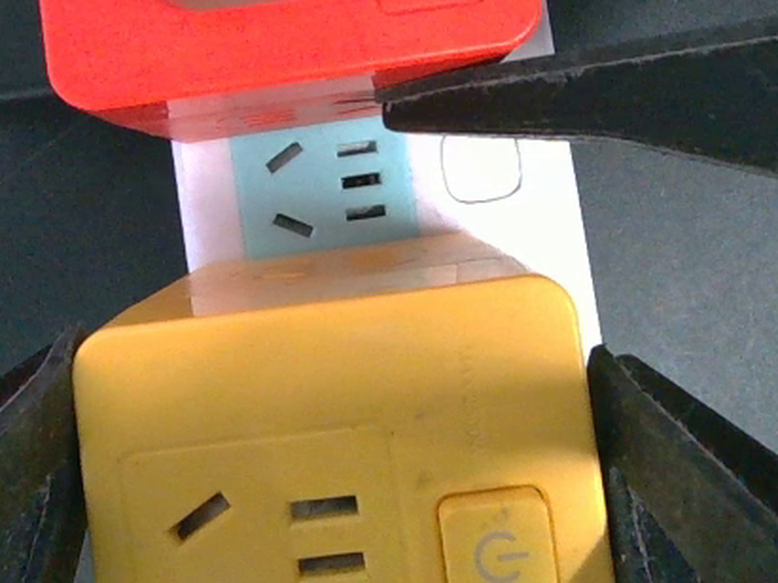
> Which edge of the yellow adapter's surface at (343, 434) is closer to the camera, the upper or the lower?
upper
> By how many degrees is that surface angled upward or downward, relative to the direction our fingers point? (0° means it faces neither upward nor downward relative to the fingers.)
29 degrees up
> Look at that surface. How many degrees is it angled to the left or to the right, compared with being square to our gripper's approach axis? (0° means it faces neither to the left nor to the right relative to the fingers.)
0 degrees
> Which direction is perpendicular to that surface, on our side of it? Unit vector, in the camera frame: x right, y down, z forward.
[0.05, 0.14, -0.99]
